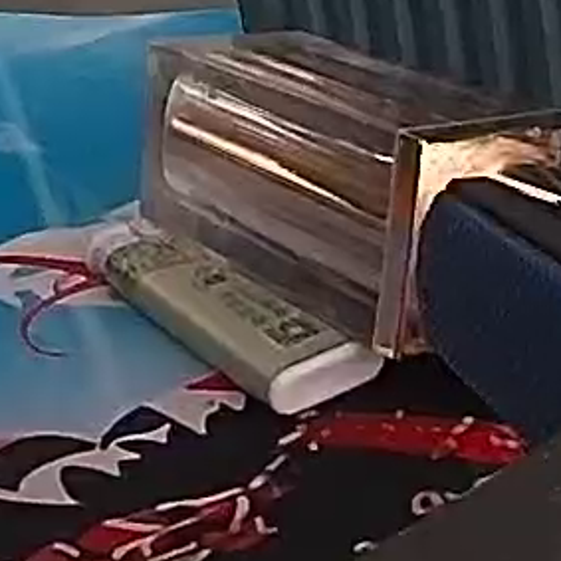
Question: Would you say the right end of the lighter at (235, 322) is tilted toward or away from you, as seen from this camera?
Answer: Toward.

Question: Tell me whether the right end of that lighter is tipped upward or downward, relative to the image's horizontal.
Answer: Down.

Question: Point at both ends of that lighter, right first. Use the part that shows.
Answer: (359, 401) and (111, 240)

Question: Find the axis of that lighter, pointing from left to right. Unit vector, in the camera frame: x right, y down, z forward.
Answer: x=0.56, y=0.33, z=-0.76

